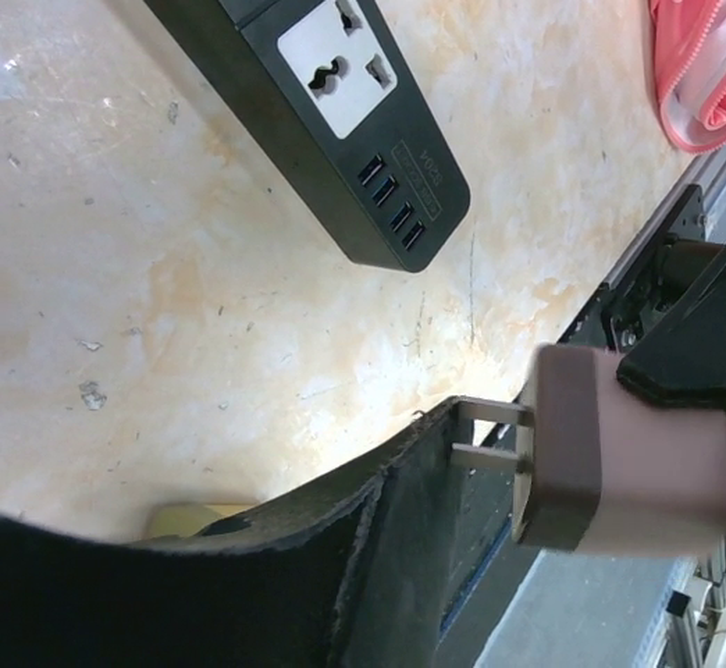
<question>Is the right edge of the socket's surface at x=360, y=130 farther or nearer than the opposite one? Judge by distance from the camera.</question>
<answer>Farther.</answer>
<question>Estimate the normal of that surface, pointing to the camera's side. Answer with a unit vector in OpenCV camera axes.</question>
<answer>x=0.66, y=0.20, z=-0.73</answer>
